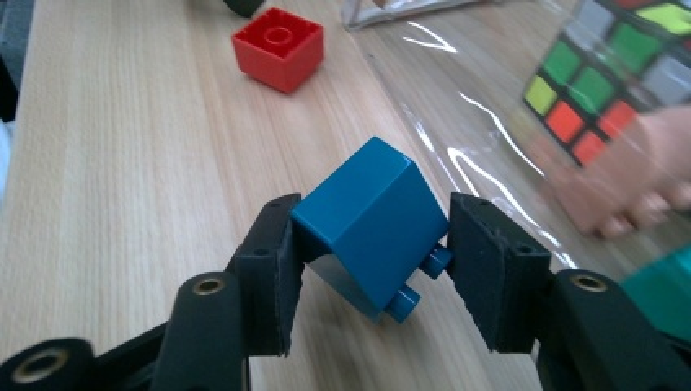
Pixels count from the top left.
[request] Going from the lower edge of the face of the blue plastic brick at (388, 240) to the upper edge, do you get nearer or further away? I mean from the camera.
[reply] Nearer.
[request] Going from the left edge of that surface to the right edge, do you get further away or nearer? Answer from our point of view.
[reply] Further away.
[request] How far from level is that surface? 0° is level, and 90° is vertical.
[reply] 46 degrees.
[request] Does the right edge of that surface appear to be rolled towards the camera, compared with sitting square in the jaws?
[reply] No.
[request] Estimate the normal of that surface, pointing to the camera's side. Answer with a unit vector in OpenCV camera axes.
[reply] x=0.50, y=0.10, z=-0.86
